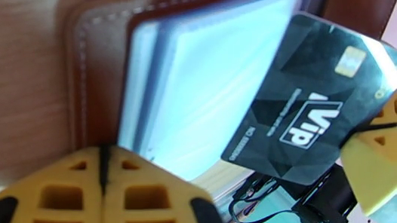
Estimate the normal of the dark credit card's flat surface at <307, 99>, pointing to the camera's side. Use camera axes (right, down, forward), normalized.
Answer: [-0.26, 0.66, -0.71]
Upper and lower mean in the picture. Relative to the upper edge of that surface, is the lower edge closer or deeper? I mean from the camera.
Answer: deeper
